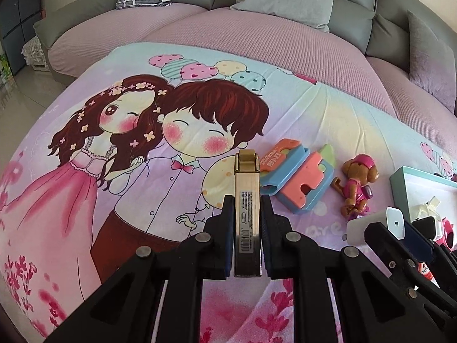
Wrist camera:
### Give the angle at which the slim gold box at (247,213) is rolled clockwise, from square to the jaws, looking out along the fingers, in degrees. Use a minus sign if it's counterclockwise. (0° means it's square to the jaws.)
-1

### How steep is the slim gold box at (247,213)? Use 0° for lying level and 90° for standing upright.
6 degrees

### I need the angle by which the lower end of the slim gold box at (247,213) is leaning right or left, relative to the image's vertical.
right by 1 degree

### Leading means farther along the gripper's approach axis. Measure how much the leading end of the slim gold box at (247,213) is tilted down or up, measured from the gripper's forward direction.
up by 46 degrees

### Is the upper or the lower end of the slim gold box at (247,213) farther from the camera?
the upper end

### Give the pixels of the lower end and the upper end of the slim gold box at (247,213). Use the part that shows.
(248,277) and (246,149)

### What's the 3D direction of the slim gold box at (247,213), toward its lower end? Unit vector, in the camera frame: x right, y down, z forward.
(-0.02, 0.92, -0.39)

